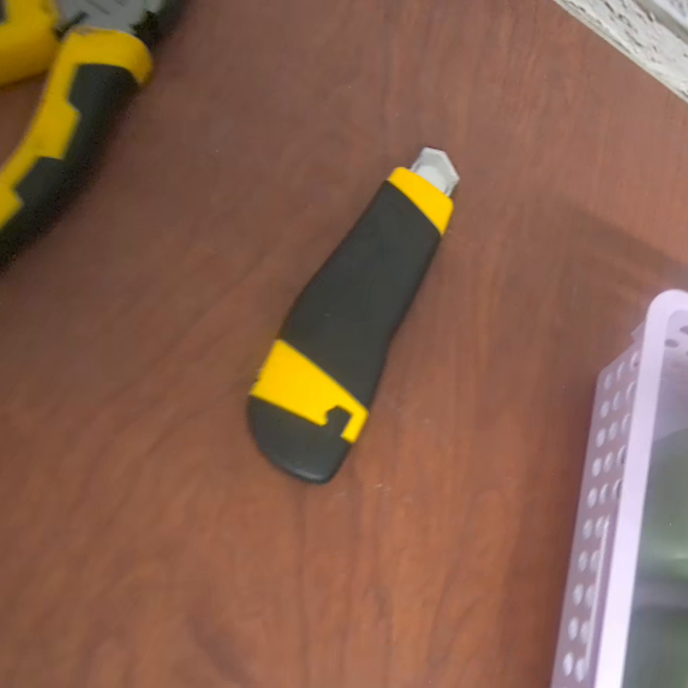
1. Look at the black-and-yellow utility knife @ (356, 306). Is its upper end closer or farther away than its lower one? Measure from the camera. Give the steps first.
Ends: upper (441, 150); lower (270, 467)
Axis, lower to upper (right, down, forward): [0.44, -0.83, 0.33]
Result: Farther away.
